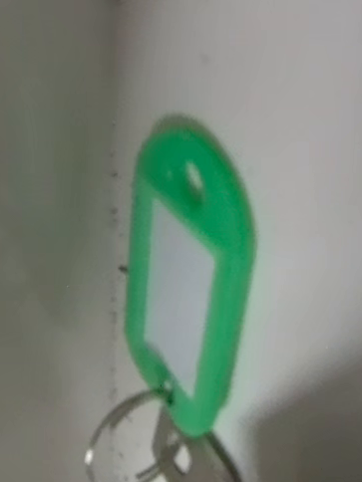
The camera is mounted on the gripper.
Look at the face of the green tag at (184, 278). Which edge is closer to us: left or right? Right.
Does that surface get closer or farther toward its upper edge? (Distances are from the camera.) Closer.
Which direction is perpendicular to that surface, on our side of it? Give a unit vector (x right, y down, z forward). [-0.74, 0.37, -0.56]
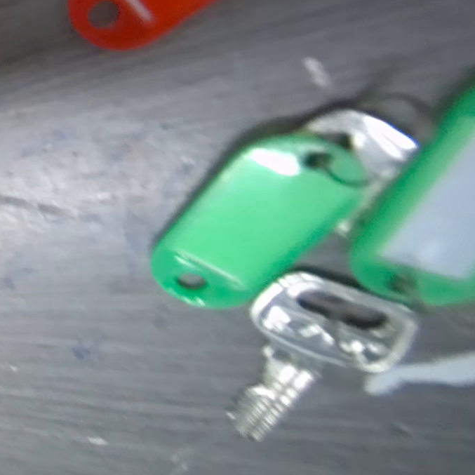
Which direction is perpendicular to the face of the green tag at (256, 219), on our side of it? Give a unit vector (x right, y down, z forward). [0.08, 0.55, -0.83]
